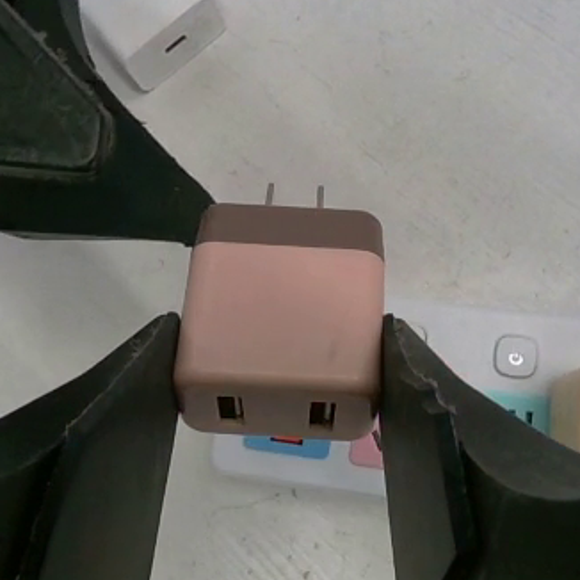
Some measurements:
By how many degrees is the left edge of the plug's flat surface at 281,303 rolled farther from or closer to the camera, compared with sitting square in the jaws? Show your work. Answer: Normal (right, down, forward): (0.00, -0.53, -0.85)
Line between the fingertips: (1.00, 0.01, -0.03)
Result: 1° closer to the camera
